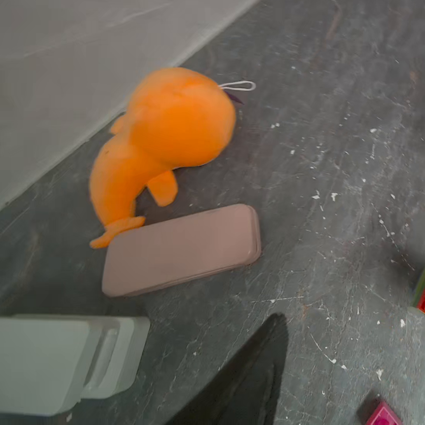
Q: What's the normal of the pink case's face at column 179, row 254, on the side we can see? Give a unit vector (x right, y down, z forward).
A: (-0.47, -0.27, -0.84)
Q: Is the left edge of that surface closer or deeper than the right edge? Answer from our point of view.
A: Deeper.
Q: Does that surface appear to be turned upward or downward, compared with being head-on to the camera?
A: Upward.
